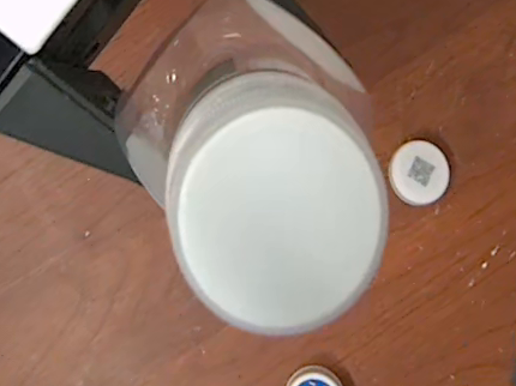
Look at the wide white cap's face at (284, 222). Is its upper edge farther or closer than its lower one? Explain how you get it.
Normal (right, down, forward): [0.06, 0.30, -0.95]
Result: Closer.

